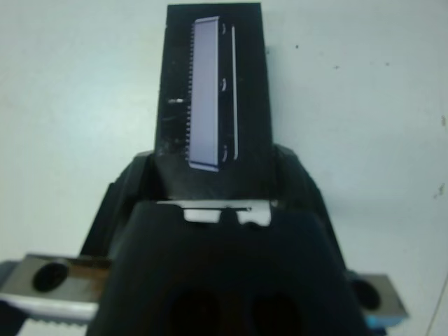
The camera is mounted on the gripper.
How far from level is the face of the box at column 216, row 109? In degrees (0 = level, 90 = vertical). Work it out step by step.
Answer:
Normal (right, down, forward): (-0.03, -0.22, -0.98)
Up: (-0.01, -0.01, -1.00)
Result: 12°
